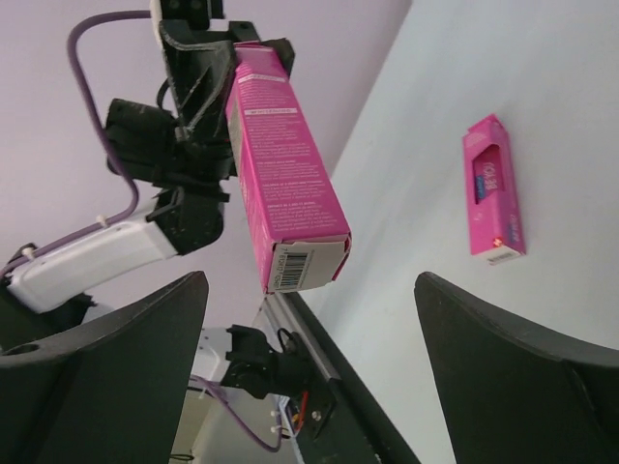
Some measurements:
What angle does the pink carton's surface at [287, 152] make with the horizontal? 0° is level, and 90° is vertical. 65 degrees.
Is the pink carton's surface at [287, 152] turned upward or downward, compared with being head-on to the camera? Upward.
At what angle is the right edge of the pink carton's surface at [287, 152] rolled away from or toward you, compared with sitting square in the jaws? 7 degrees away from me.
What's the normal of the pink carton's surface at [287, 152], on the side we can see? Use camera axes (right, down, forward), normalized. [0.11, -0.60, -0.79]
